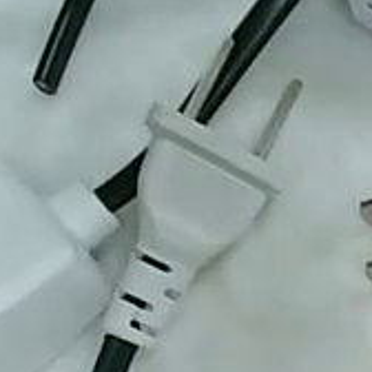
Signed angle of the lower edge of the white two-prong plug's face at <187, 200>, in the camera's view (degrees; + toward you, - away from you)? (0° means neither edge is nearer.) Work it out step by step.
Normal (right, down, forward): (0.12, 0.05, -0.99)
Result: -4

